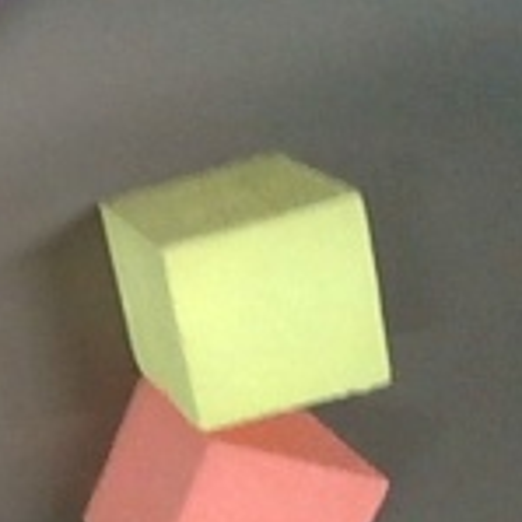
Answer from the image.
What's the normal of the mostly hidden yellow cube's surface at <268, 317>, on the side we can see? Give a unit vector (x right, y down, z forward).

x=0.39, y=0.27, z=-0.88

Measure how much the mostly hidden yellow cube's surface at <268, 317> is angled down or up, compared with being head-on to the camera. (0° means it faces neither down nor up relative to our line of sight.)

Down by 20°

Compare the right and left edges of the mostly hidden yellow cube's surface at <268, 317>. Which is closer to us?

Left

